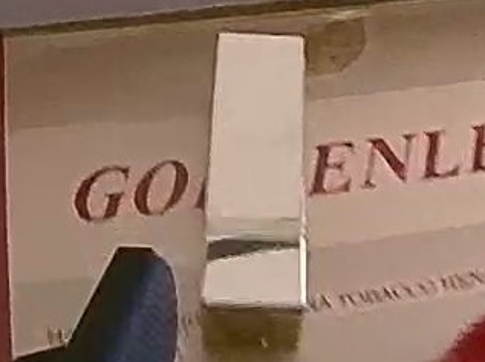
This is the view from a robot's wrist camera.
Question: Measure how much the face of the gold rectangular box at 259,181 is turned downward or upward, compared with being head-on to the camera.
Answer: upward by 29°

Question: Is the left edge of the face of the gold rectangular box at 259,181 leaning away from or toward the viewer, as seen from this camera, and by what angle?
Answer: 0°

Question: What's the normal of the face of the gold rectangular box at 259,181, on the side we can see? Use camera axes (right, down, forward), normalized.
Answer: x=-0.01, y=-0.48, z=-0.88

